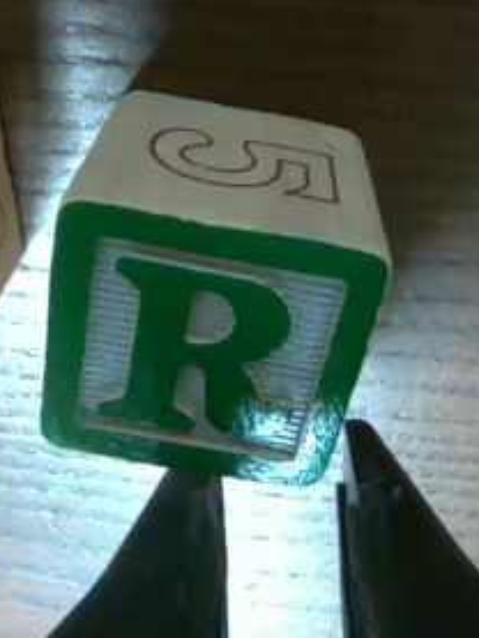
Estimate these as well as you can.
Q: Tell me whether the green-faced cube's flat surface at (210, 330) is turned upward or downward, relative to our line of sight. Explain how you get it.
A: Normal (right, down, forward): x=-0.07, y=0.51, z=-0.86
Result: downward
